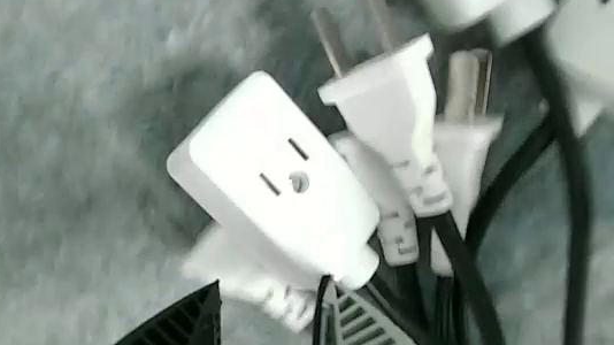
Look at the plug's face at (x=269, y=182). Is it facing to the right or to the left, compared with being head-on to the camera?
Right
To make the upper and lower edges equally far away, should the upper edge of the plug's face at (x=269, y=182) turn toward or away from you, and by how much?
Turn it toward me by 3°
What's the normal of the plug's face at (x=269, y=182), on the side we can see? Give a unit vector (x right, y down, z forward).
[0.52, -0.06, -0.85]
